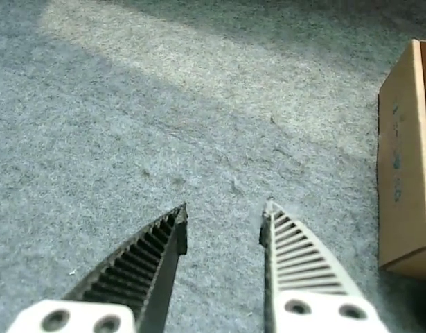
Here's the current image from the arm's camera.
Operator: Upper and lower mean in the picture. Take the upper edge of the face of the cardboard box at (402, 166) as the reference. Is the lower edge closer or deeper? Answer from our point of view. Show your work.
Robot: Normal (right, down, forward): (-0.97, -0.23, 0.11)
Result: Closer.
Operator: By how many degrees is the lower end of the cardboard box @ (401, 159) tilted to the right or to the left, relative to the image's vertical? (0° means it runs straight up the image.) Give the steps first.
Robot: Ends: lower (398, 274); upper (403, 41)
Result: 1 deg to the left.
